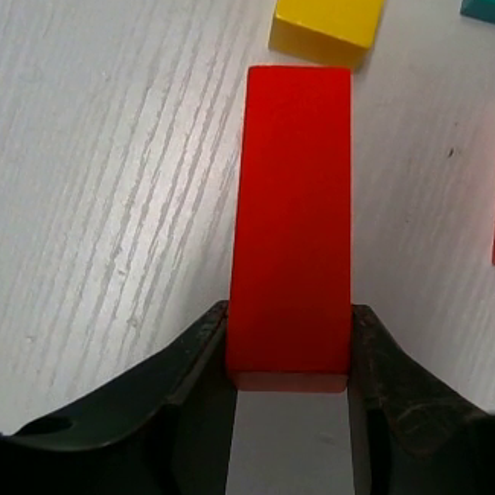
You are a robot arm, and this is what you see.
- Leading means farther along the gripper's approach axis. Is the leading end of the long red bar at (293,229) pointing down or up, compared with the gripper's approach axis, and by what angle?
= Up by 29°.
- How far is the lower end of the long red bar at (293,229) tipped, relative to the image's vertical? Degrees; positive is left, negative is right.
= 1
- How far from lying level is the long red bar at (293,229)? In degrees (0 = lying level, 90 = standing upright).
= 11°.
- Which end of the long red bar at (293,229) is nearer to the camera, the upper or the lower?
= The lower end.
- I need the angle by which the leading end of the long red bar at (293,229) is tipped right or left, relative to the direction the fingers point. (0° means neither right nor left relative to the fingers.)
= Right by 1°.
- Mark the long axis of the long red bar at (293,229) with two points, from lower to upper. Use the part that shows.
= (289,390) and (296,66)
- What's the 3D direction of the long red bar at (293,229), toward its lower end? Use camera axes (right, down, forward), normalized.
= (-0.04, 0.98, -0.18)
